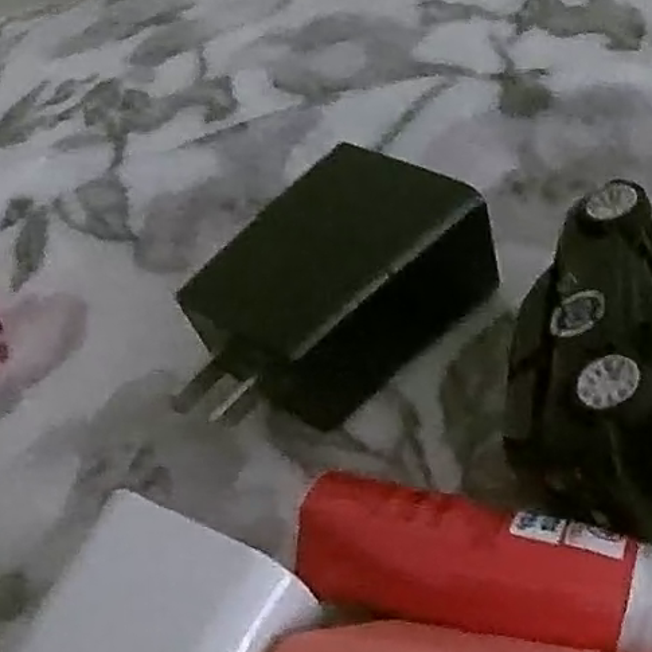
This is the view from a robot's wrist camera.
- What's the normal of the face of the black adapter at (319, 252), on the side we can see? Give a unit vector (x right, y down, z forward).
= (-0.30, -0.61, -0.73)
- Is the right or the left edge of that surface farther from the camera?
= left
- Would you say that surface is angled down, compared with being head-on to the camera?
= no
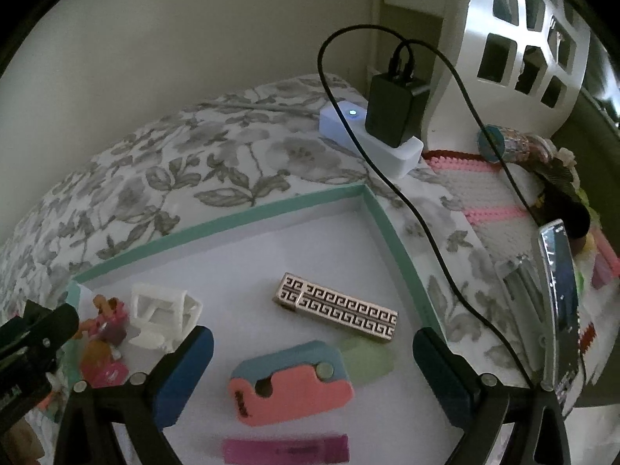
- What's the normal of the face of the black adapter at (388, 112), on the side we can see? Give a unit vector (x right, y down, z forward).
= (-0.69, 0.64, -0.34)
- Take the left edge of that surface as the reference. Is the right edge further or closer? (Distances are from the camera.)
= closer
